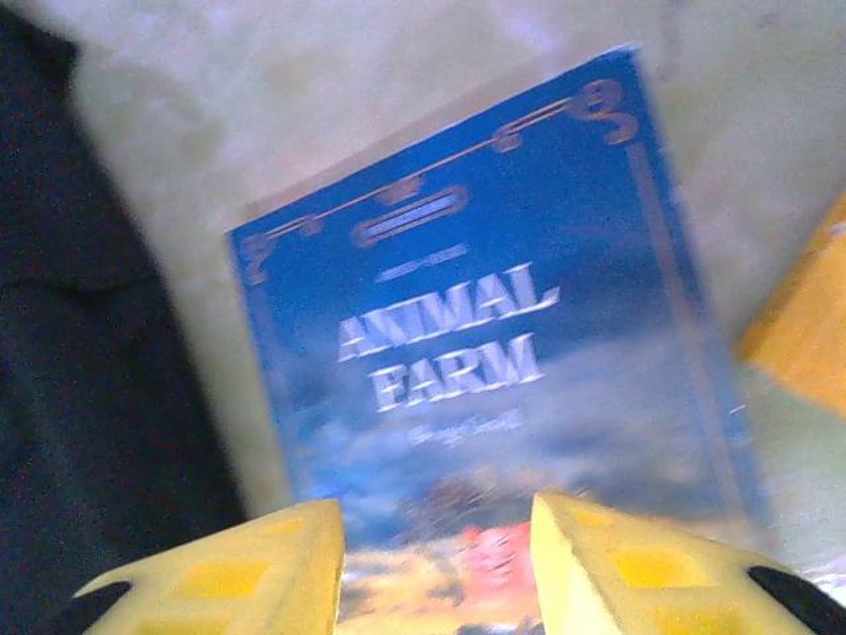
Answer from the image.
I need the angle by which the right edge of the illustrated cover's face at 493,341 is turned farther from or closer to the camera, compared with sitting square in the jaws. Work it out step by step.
Normal (right, down, forward): x=-0.43, y=0.10, z=-0.90
Line between the fingertips: x=1.00, y=-0.03, z=-0.02
Result: 24 deg closer to the camera
